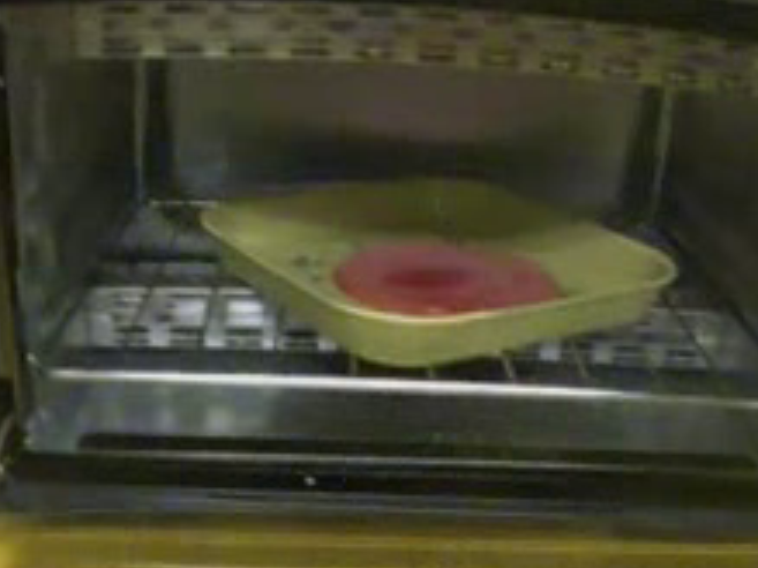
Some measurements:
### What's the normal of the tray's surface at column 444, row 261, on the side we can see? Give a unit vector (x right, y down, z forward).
x=0.02, y=-0.92, z=-0.40

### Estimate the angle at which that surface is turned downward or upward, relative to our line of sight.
68 degrees upward

